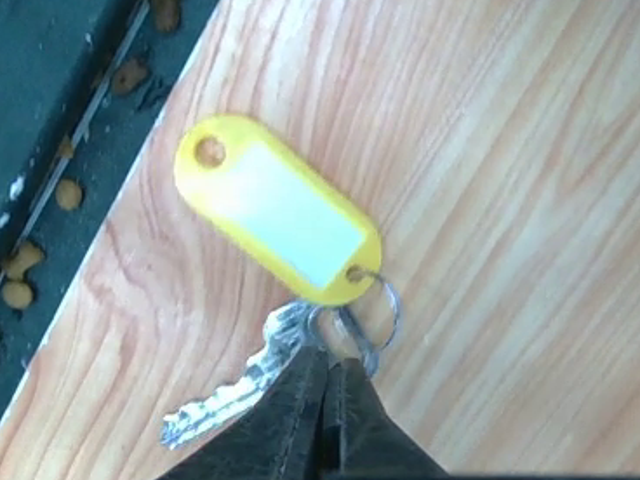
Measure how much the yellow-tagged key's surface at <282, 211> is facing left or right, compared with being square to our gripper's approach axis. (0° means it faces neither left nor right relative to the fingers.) 2 deg left
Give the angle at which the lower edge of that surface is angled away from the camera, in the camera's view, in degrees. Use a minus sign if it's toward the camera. 6
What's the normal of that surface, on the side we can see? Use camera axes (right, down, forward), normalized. (-0.09, 0.14, -0.99)
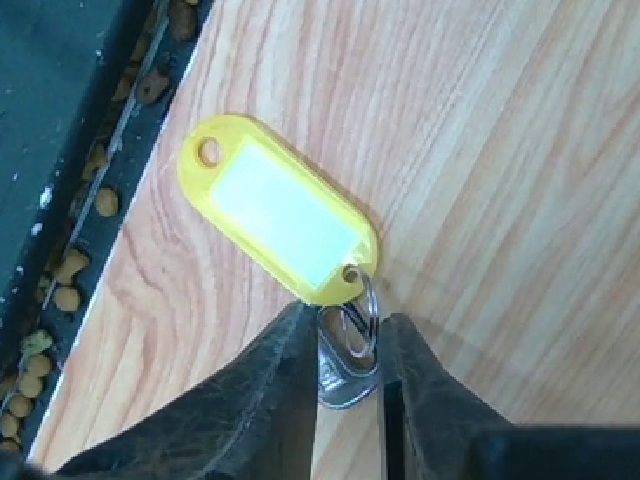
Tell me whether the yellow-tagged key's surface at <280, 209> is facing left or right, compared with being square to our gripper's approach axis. Left
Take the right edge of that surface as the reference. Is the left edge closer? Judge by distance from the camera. No
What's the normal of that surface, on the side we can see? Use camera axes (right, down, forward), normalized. (-0.31, 0.17, -0.93)
